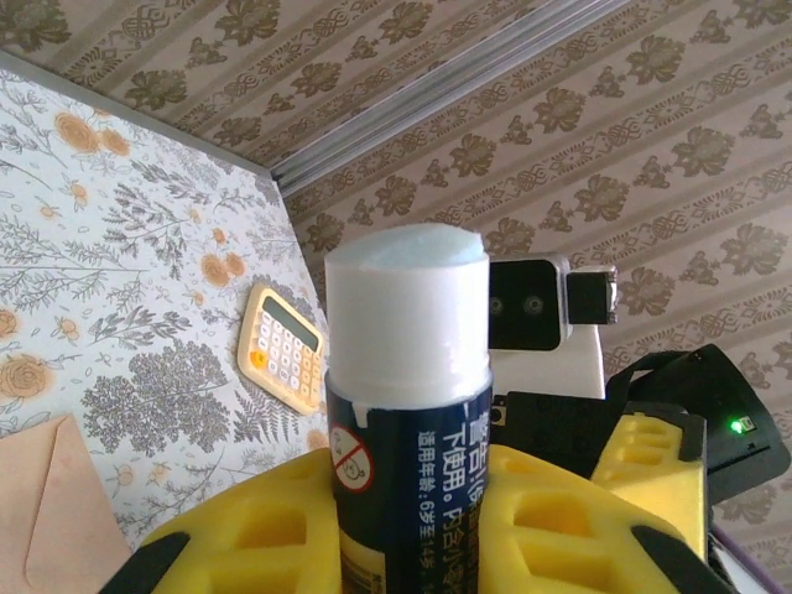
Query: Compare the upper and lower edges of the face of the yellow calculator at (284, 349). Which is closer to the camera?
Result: The lower edge
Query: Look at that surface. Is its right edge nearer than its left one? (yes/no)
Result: No
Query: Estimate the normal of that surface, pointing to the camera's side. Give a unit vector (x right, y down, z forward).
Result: (0.86, -0.40, -0.33)
